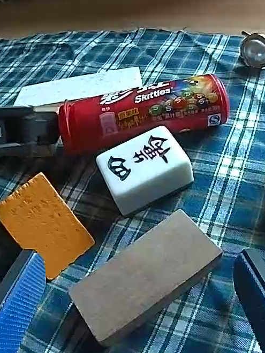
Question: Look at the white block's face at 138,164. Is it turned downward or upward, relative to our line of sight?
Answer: up

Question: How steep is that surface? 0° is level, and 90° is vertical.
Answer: 4 degrees

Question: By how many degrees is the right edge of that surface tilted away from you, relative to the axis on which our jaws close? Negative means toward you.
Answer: -13

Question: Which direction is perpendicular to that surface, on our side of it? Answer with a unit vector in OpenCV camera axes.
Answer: x=-0.24, y=-0.58, z=-0.78

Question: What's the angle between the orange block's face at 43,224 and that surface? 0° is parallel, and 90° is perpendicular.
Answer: 42 degrees

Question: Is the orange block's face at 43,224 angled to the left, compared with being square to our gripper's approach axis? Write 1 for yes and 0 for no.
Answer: 0

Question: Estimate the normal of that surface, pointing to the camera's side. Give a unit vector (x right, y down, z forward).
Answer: x=0.29, y=-0.12, z=-0.95

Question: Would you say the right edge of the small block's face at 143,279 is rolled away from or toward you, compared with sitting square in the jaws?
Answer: toward

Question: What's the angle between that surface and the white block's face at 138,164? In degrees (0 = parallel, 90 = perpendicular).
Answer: 6 degrees

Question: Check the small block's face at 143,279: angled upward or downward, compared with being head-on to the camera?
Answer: up

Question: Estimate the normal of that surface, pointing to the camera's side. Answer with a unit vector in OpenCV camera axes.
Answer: x=-0.22, y=-0.50, z=-0.84

